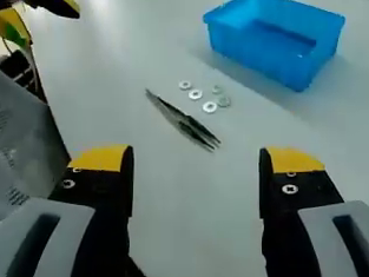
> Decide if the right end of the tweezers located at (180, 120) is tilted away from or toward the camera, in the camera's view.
Toward.
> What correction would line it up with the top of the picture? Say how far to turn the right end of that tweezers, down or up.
Turn it 38° up.
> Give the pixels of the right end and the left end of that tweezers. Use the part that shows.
(217, 148) and (144, 91)
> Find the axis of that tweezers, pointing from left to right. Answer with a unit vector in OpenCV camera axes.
(0.65, 0.54, -0.53)
